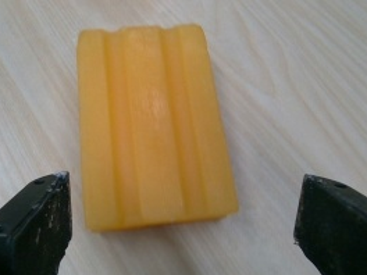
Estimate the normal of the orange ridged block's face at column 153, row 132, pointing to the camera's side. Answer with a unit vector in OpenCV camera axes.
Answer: [0.14, -0.36, -0.92]
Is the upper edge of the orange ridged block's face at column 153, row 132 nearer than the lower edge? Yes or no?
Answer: No.
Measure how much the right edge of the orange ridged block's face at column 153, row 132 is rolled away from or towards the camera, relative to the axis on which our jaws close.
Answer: 2 deg away.
